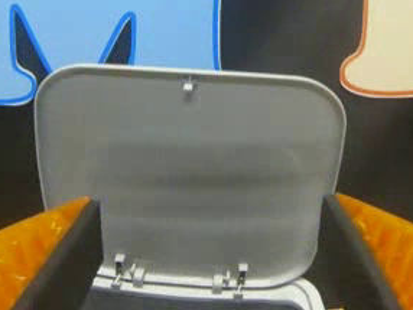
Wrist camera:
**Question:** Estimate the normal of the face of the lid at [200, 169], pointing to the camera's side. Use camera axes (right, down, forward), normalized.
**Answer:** (-0.02, 0.49, -0.87)

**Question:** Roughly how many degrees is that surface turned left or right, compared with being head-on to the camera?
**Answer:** 2° left

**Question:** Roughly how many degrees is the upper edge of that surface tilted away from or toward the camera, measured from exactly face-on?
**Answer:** 31° toward the camera

